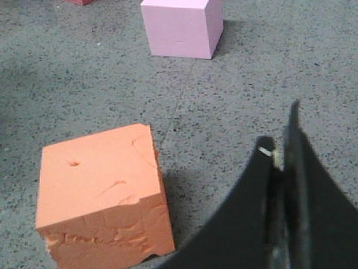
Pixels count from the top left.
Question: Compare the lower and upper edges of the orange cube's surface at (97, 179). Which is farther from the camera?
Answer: upper

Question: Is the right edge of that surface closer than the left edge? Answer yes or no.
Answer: yes

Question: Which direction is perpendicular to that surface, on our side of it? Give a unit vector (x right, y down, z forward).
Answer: [-0.13, -0.69, -0.71]

